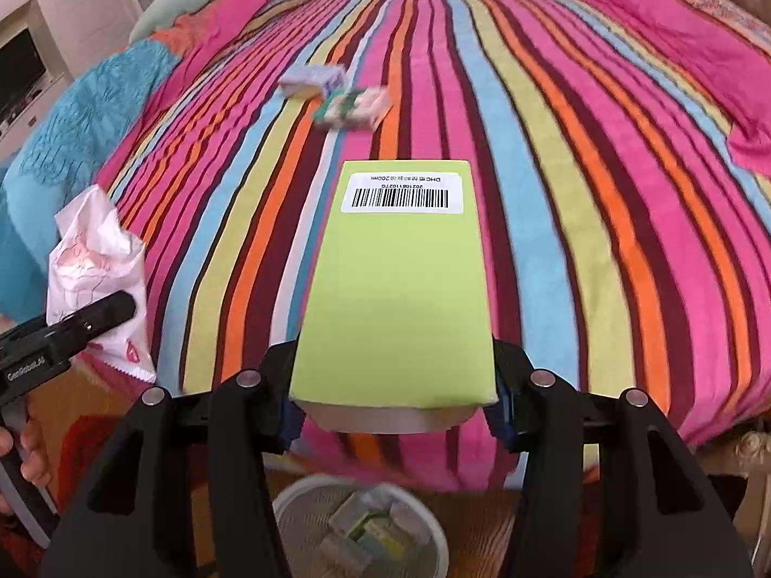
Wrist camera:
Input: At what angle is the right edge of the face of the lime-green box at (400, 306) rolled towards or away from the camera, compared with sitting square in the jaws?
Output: towards by 4°
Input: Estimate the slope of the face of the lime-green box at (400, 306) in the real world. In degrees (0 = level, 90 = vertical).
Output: 7°
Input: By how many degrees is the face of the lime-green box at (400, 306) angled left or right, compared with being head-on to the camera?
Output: left by 3°
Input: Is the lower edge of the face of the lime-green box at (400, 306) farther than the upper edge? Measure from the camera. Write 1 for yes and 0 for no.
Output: 0
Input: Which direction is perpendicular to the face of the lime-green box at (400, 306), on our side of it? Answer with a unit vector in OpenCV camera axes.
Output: (-0.09, -0.46, -0.88)
